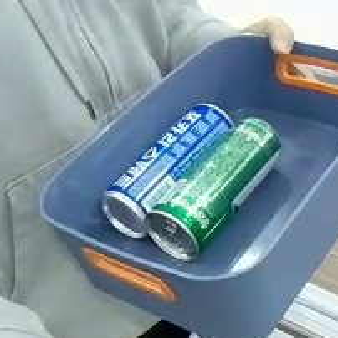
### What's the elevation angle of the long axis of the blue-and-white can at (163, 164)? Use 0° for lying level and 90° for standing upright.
0°

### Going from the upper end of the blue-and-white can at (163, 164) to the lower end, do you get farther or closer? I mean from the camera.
Closer

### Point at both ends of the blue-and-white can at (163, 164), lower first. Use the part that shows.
(110, 224) and (218, 106)

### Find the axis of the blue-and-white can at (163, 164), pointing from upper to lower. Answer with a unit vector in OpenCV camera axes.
[-0.56, 0.64, -0.52]

